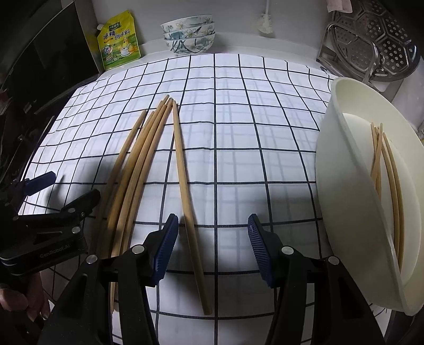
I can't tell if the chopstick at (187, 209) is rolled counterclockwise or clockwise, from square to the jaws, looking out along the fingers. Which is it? counterclockwise
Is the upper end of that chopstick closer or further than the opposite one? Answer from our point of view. further
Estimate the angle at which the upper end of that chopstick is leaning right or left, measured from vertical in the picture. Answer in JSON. {"direction": "left", "degrees": 9}
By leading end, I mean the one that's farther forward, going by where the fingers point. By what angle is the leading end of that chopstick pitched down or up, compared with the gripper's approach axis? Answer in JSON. {"direction": "up", "degrees": 48}
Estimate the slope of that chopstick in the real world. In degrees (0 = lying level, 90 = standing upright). 0°
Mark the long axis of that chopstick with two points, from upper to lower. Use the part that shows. (174, 100) and (208, 314)
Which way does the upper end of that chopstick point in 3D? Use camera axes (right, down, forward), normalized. (-0.20, -0.84, 0.50)
